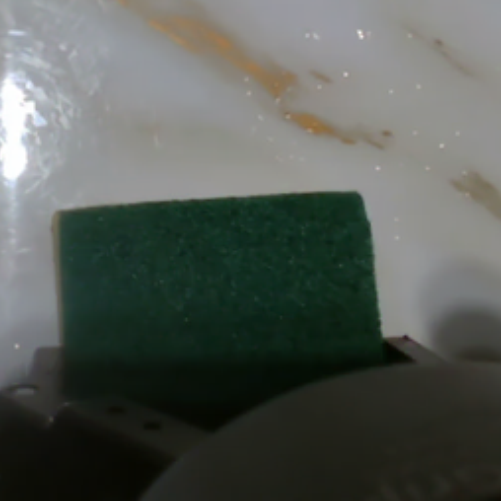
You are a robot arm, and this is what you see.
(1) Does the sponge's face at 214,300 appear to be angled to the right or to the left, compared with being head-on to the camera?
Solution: right
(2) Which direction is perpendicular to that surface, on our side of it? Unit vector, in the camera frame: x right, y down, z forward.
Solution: [0.19, -0.14, -0.97]
